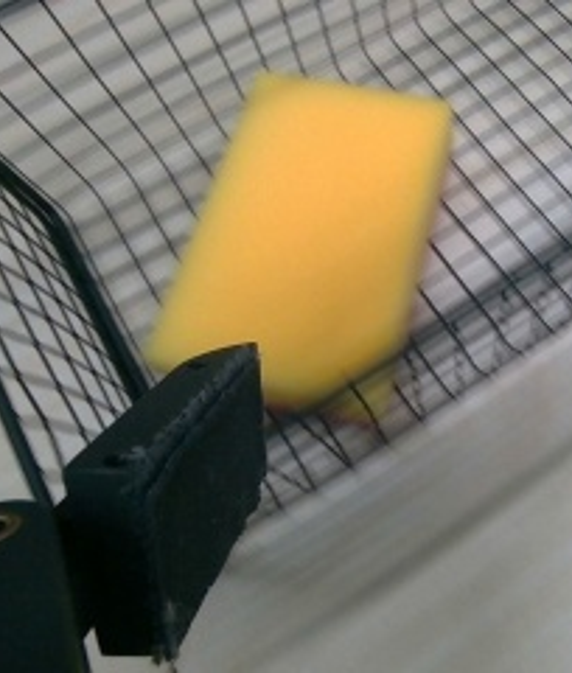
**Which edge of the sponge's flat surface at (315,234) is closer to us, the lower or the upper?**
The lower edge.

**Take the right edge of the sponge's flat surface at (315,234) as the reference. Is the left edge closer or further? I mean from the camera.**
Further.

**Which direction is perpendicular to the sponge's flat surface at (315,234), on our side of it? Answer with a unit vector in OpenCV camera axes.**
[-0.24, -0.32, -0.92]

